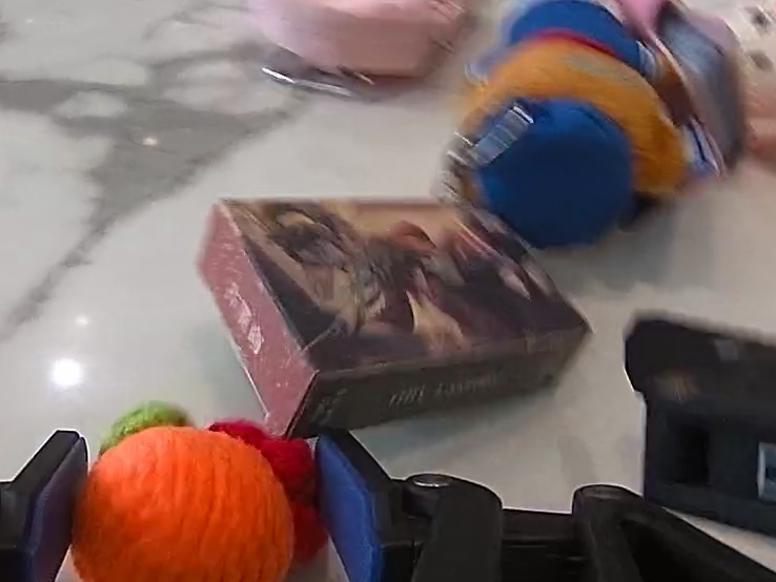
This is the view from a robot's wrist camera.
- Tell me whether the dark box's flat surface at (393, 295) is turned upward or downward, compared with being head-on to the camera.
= Up
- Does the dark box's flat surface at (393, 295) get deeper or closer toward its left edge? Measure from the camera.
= Closer
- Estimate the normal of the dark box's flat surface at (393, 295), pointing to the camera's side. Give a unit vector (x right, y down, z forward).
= [0.39, -0.69, -0.62]
